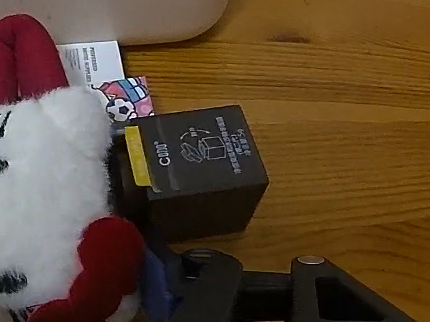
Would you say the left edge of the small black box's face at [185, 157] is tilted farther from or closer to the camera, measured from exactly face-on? closer to the camera
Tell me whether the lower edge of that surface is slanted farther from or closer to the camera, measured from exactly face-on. closer to the camera
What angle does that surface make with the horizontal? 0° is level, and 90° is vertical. 2°
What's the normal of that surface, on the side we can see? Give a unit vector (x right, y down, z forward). (0.21, -0.53, -0.82)
